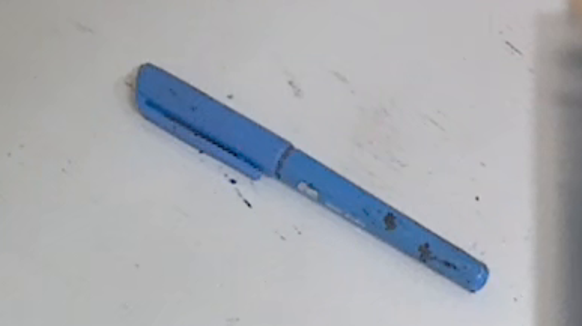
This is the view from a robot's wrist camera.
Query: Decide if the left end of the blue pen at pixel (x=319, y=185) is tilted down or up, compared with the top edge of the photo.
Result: Up
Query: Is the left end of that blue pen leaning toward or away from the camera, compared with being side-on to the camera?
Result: Away from the camera
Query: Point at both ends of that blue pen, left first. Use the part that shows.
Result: (x=133, y=81) and (x=486, y=279)
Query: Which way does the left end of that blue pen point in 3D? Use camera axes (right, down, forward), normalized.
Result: [-0.85, -0.45, 0.26]
